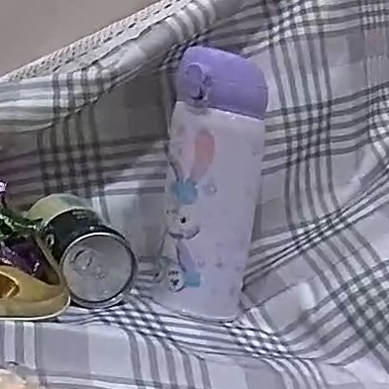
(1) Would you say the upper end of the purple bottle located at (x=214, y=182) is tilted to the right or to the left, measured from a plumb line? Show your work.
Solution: Ends: upper (x=219, y=49); lower (x=201, y=316)
Axis, lower to upper (right, down, forward): x=0.12, y=-0.99, z=-0.12
Up: x=0.25, y=-0.94, z=-0.22
Result: To the left
